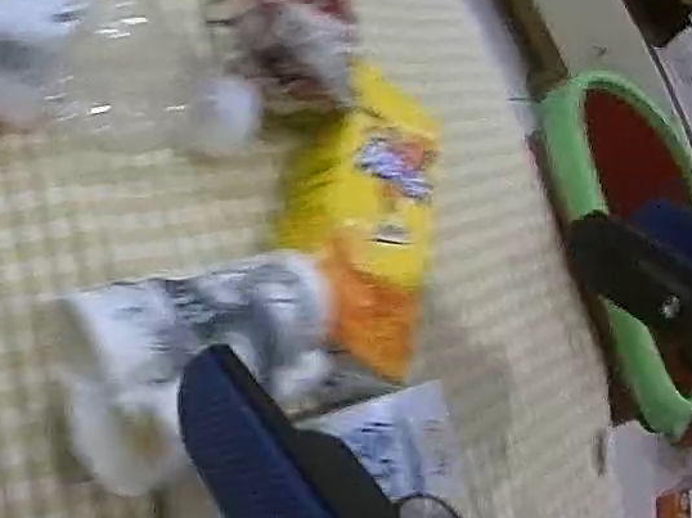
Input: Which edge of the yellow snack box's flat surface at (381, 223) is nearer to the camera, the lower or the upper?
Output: Lower.
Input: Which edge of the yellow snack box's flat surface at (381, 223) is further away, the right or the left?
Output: Right.
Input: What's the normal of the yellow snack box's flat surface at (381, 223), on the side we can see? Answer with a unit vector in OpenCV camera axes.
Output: (0.67, -0.31, -0.67)
